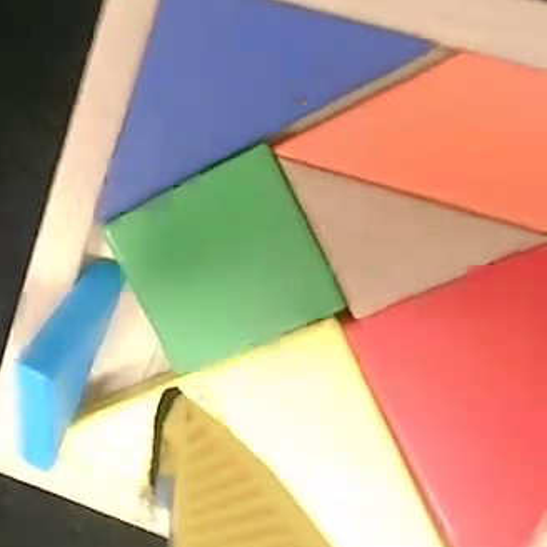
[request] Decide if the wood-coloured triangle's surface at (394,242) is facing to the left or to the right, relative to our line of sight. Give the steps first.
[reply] Normal (right, down, forward): [0.12, 0.15, -0.98]
Result: to the right
